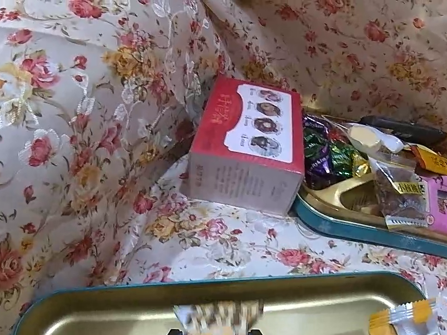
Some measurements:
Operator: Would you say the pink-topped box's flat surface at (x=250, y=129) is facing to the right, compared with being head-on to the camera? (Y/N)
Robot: Y
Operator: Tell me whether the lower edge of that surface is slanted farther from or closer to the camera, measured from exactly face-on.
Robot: Closer to the camera
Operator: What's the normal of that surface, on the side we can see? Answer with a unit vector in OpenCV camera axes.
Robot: [0.11, -0.70, -0.71]
